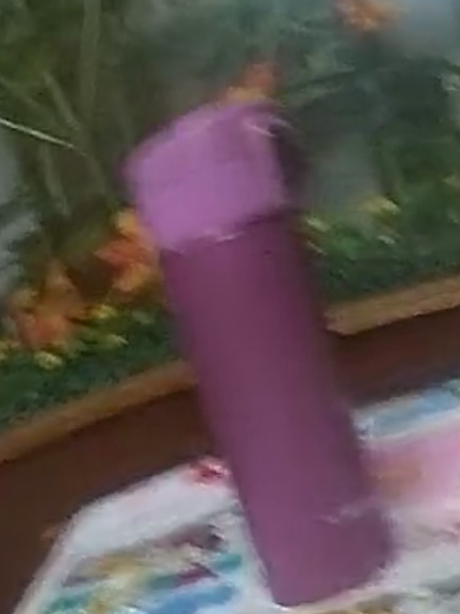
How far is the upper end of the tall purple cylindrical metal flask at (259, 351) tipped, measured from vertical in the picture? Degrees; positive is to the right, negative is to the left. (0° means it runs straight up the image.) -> -16
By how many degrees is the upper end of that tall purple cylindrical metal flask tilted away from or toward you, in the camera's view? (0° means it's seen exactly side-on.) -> 12° toward
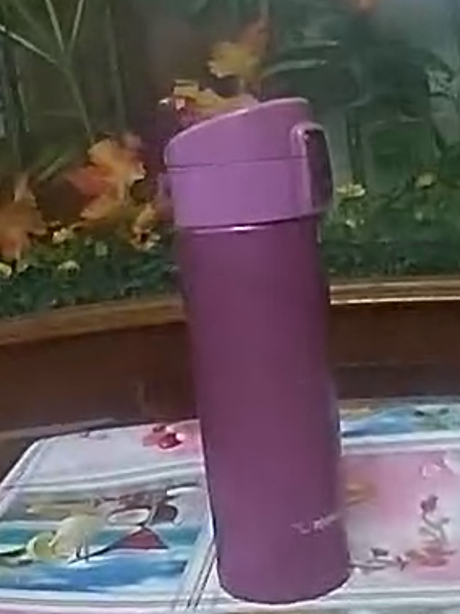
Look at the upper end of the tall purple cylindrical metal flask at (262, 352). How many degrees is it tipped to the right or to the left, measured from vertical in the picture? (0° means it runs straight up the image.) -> 7° left
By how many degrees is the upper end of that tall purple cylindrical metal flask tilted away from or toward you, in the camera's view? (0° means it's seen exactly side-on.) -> 15° toward
